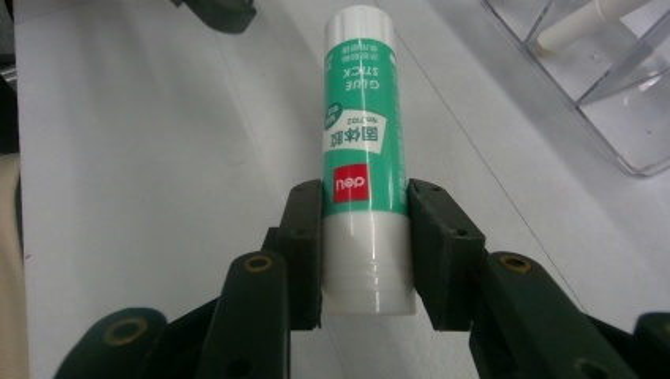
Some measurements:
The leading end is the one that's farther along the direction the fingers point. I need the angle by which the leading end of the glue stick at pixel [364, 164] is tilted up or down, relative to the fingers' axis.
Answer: 54° up.
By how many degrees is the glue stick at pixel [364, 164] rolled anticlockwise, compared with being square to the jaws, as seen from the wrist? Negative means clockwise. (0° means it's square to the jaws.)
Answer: 1
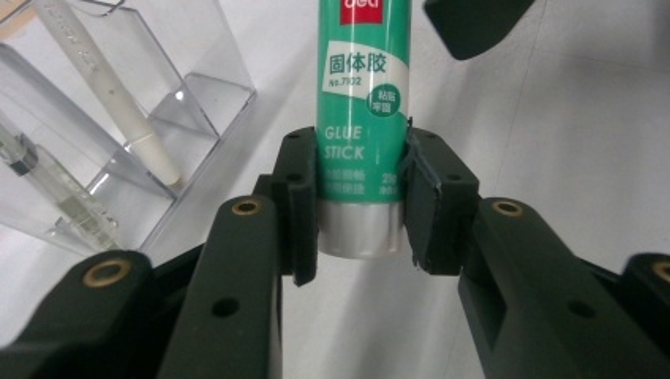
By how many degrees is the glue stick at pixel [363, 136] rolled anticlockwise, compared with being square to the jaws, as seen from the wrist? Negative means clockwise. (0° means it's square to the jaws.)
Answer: -1
